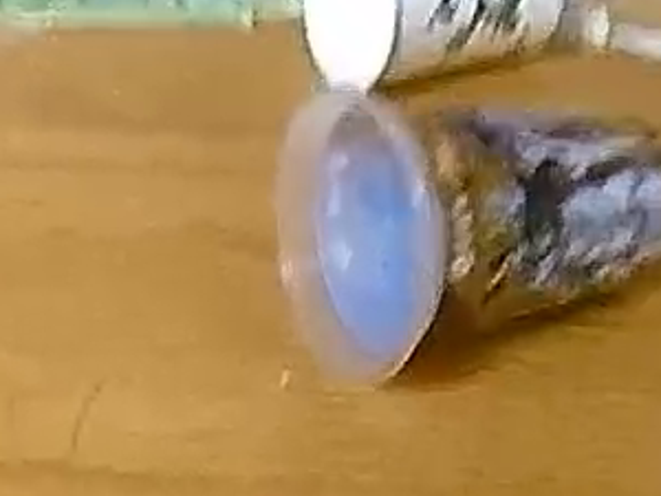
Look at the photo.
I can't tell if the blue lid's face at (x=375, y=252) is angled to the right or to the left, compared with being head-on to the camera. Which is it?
to the left

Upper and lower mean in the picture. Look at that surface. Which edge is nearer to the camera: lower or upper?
the upper edge

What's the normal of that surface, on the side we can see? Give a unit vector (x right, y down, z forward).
(-0.87, 0.11, -0.48)

